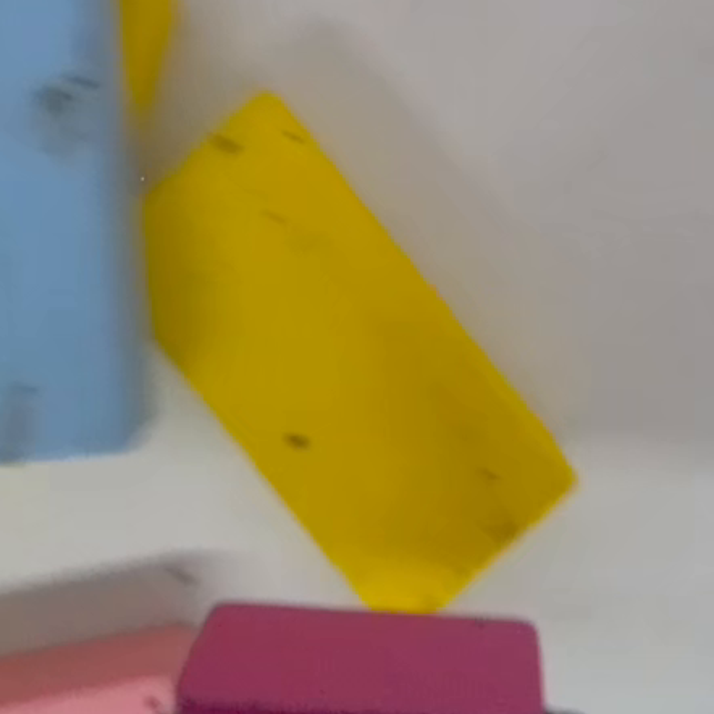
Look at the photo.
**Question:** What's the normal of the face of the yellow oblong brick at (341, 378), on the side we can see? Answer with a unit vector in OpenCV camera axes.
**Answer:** x=-0.03, y=0.18, z=-0.98

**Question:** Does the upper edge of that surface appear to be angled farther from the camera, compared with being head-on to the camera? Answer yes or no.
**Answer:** no

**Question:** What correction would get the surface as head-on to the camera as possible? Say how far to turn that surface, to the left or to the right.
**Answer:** turn it right by 3 degrees

